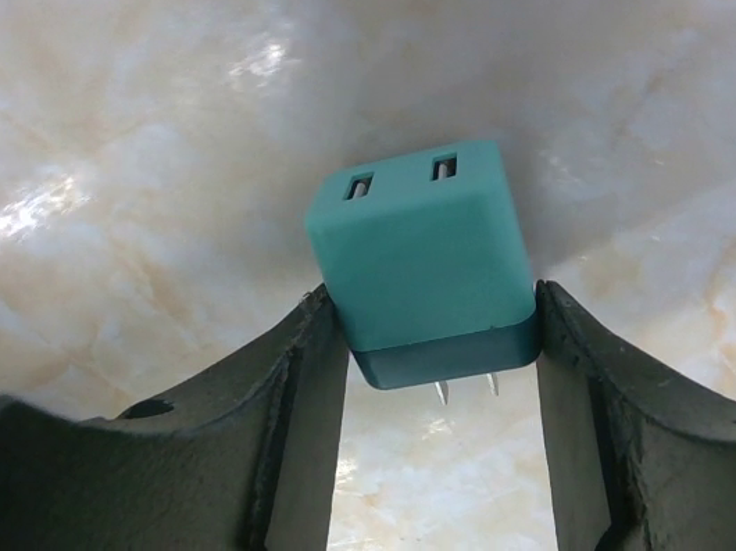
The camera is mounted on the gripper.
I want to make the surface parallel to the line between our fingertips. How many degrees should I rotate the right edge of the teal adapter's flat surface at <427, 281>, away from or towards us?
turn it 2° away from us

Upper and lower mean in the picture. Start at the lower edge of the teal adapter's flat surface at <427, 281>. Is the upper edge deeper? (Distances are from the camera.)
nope

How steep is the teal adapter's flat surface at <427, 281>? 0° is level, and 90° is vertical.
6°

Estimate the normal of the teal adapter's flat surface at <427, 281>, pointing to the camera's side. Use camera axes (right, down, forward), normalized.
[-0.14, 0.50, -0.85]

